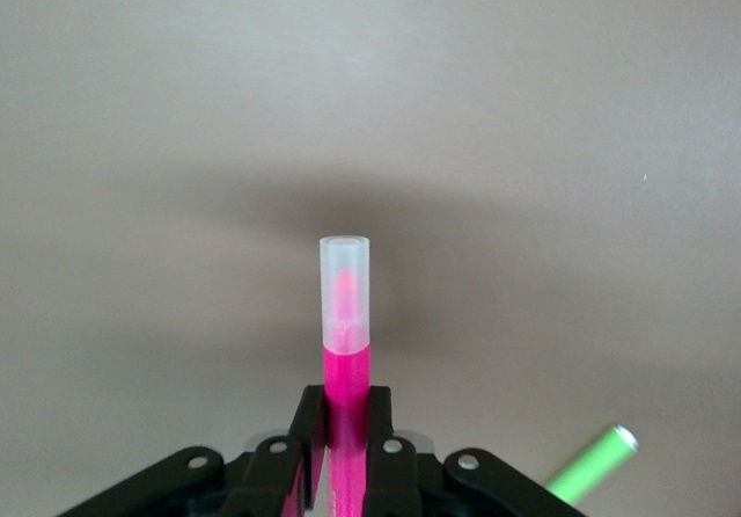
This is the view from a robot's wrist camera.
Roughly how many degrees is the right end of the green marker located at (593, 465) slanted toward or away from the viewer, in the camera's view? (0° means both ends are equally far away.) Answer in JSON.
{"direction": "toward", "degrees": 7}

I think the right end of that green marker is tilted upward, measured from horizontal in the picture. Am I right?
yes

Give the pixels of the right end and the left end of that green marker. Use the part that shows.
(632, 434) and (553, 497)

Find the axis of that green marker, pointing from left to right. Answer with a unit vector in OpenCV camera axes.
(0.70, -0.69, -0.17)

